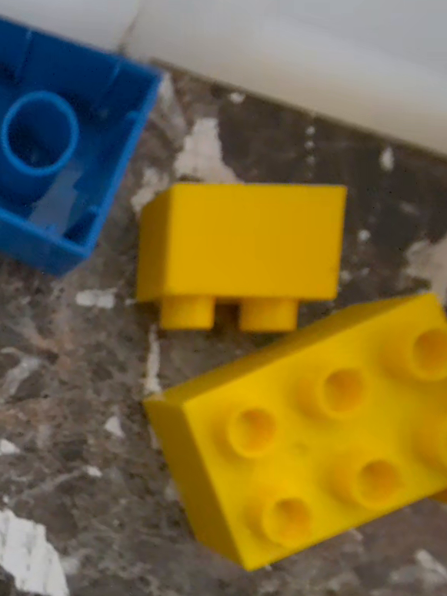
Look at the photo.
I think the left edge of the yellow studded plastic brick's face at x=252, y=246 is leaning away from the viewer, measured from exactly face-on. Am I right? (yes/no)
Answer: No.
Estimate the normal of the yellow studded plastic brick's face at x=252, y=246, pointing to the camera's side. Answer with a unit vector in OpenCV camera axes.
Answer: (0.47, -0.03, -0.88)
